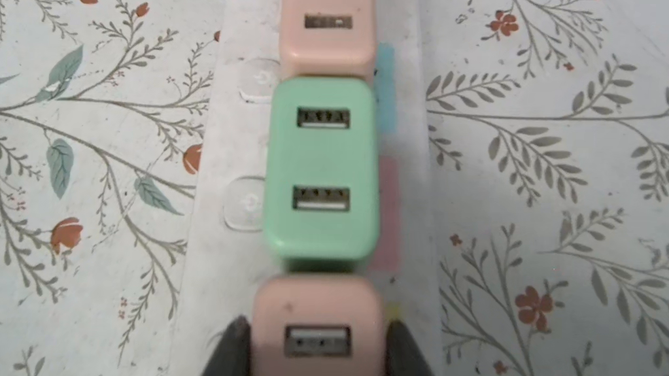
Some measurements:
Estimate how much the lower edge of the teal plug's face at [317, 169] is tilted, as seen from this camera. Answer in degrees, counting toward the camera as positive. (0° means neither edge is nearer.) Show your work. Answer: Normal (right, down, forward): (0.02, -0.26, -0.97)
Result: 17
